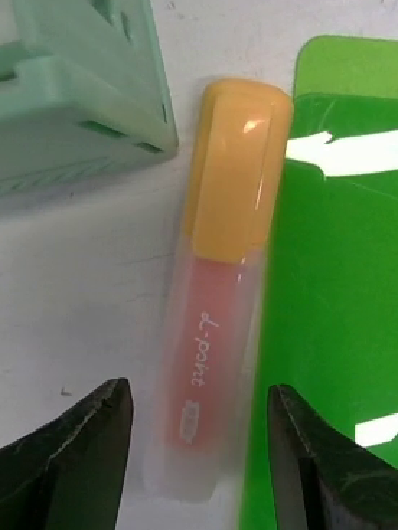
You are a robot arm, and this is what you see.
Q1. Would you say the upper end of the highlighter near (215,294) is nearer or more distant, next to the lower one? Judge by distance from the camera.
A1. nearer

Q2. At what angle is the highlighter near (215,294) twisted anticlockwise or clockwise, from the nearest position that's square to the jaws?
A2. 12 degrees clockwise

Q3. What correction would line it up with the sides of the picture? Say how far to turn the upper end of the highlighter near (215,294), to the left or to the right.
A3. turn it 10 degrees to the left

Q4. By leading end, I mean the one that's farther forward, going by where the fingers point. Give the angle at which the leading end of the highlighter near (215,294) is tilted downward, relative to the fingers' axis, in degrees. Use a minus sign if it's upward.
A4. -57

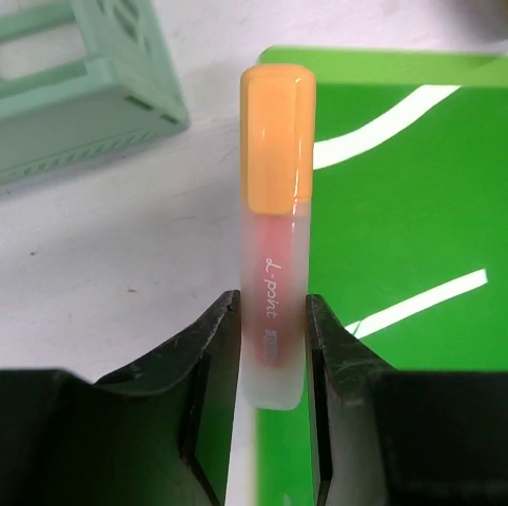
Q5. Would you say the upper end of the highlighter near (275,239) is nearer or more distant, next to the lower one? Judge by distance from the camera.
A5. nearer

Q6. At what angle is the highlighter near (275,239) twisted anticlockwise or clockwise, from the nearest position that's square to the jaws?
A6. 2 degrees clockwise

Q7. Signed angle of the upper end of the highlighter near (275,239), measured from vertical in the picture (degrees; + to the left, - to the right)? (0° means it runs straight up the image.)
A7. -1

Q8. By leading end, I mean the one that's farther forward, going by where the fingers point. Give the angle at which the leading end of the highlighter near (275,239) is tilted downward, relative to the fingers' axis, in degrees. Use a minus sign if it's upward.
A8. -54

